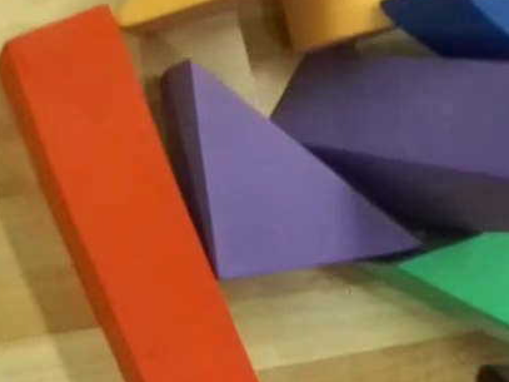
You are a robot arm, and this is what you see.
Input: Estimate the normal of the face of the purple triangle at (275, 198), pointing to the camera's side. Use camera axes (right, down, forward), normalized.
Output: [0.35, -0.07, -0.93]
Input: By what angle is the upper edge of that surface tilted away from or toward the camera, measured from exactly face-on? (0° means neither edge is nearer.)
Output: 4° away from the camera
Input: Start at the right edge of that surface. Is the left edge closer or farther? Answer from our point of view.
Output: closer
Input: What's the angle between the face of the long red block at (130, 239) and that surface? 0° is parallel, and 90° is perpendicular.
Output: 4°
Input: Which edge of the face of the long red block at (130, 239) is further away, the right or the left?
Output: the right edge
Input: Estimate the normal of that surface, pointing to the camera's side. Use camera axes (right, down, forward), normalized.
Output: [0.29, -0.04, -0.96]
